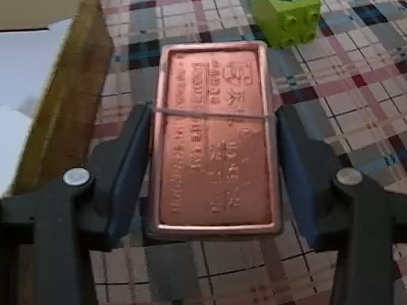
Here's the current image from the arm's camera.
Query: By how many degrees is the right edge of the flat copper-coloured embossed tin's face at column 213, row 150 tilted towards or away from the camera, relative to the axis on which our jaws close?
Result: towards by 2°
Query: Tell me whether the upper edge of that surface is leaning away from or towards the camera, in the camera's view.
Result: away
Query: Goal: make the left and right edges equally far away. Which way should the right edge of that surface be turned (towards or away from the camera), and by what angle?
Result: turn it away from the camera by 1°
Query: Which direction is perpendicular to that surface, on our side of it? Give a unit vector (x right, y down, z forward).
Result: x=-0.04, y=-0.33, z=-0.94
